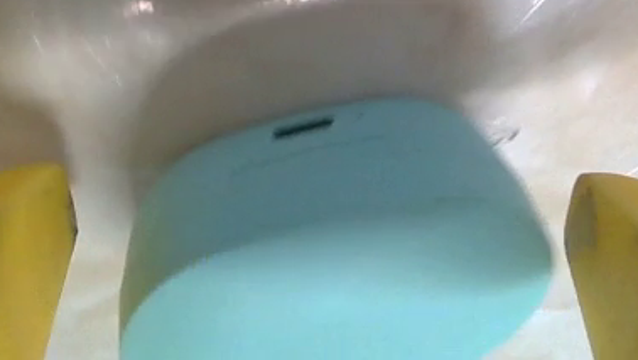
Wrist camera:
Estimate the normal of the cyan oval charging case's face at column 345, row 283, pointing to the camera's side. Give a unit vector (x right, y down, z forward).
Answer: [0.13, 0.67, -0.73]
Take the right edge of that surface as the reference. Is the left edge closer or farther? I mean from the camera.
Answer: closer
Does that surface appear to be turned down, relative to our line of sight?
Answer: yep
